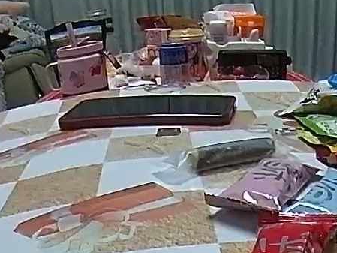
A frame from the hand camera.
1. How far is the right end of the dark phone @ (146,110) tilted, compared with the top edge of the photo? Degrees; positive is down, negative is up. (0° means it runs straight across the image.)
-1
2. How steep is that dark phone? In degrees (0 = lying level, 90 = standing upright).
1°.
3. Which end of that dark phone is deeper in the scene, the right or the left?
The left end.
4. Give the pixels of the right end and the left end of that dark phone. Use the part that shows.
(235,112) and (58,116)
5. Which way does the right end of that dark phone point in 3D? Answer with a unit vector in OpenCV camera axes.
(0.97, 0.02, -0.25)
